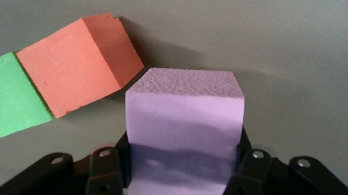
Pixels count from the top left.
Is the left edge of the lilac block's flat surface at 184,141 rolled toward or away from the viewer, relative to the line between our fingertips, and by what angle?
0°
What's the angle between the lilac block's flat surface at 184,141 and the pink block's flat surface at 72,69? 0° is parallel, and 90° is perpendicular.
6°
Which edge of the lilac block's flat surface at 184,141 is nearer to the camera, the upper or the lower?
Upper
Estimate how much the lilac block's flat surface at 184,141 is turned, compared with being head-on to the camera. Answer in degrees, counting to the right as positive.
-5
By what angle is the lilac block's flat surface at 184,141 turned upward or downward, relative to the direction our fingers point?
Down by 4°
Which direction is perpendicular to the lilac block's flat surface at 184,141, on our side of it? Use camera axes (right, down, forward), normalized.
(-0.11, 0.35, -0.93)
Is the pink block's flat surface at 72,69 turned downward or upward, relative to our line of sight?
Down
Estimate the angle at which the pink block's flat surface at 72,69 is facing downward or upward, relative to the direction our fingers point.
Down by 7°
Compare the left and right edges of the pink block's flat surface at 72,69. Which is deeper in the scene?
Left
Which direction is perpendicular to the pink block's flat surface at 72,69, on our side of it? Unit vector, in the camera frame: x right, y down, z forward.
(-0.18, 0.40, -0.90)
